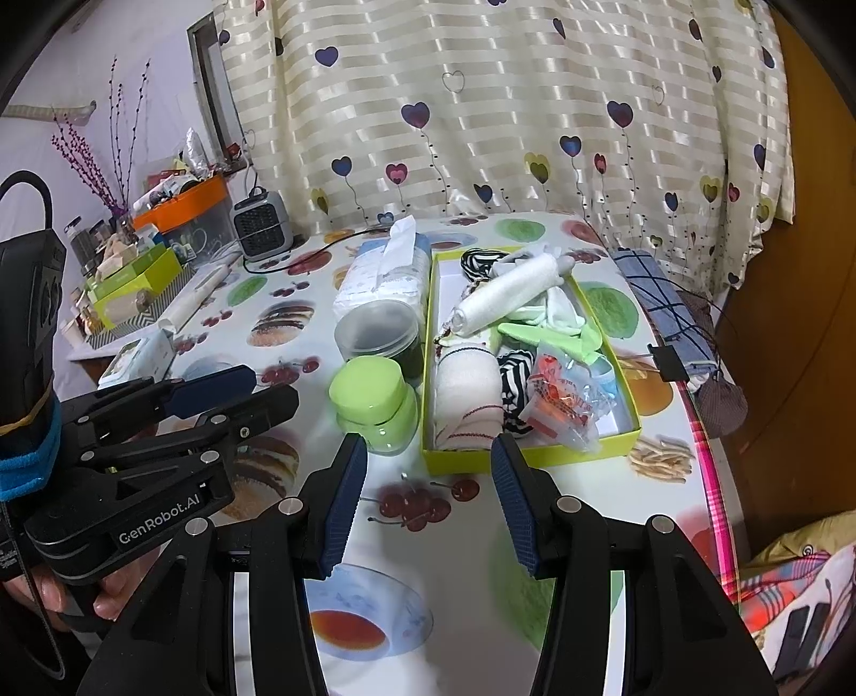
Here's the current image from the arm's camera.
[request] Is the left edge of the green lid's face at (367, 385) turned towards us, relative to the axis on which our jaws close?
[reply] no
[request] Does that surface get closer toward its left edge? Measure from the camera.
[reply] no
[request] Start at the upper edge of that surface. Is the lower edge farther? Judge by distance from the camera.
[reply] no
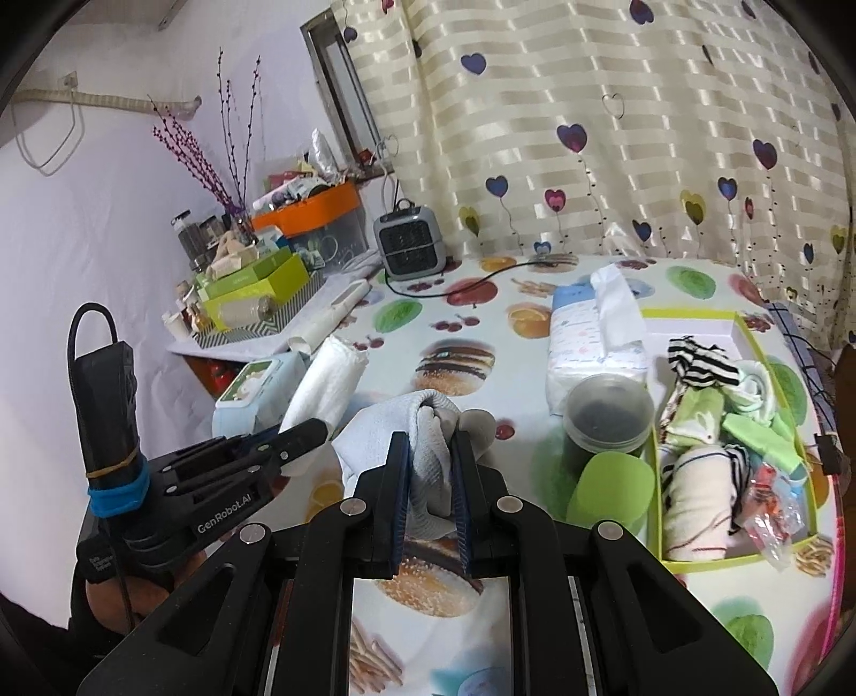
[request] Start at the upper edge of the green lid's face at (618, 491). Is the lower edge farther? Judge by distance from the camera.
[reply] no
